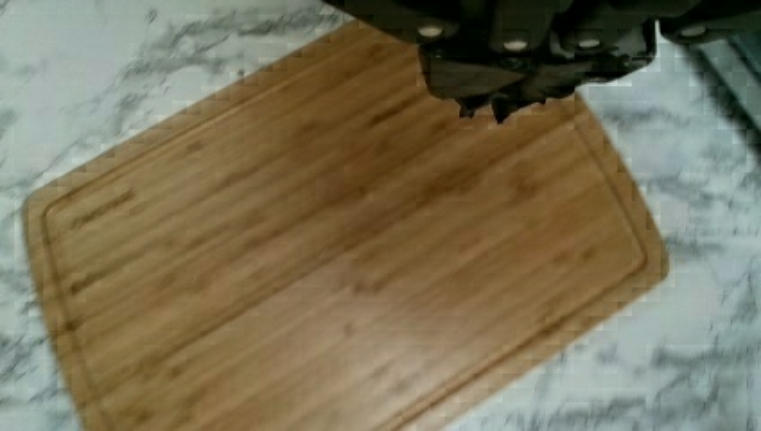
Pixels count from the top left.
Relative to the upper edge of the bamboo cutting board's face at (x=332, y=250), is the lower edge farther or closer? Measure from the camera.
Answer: closer
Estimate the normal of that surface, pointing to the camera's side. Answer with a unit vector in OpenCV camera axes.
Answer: (-0.01, -0.24, -0.97)
